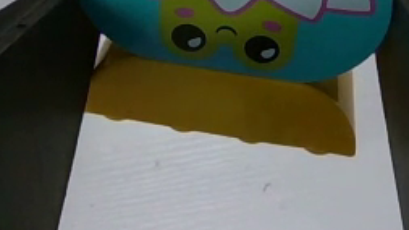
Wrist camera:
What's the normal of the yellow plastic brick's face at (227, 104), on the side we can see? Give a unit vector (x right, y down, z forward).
(-0.13, 0.52, -0.84)

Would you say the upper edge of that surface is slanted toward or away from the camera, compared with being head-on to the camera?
toward the camera

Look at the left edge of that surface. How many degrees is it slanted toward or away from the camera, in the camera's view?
7° away from the camera

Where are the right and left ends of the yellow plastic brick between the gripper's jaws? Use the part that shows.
(357, 129) and (91, 81)

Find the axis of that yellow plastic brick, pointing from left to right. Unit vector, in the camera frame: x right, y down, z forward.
(0.98, 0.18, -0.04)

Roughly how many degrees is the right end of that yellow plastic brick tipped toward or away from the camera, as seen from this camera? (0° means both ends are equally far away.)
1° toward the camera

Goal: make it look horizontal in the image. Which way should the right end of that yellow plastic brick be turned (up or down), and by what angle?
turn it 10° up

